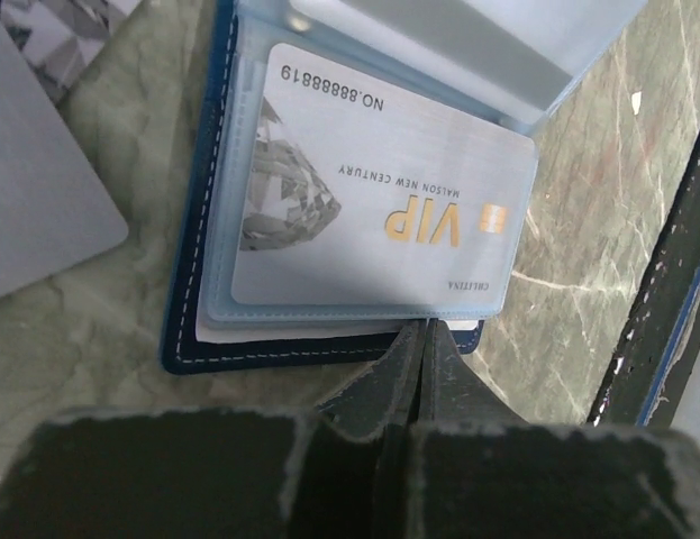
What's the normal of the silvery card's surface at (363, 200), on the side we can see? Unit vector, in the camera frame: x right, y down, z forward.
(0.49, 0.30, -0.82)

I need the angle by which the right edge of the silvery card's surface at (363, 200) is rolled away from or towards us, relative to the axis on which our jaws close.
Away from us by 40°.

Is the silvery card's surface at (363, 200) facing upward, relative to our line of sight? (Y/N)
N

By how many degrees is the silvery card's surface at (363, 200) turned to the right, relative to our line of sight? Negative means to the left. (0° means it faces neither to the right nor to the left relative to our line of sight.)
31

